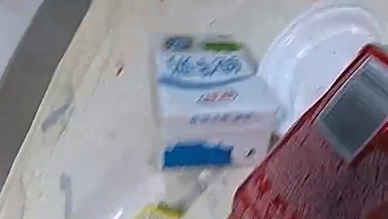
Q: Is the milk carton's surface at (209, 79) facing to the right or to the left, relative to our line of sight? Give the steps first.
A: Normal (right, down, forward): [0.10, -0.83, -0.54]
Result: right
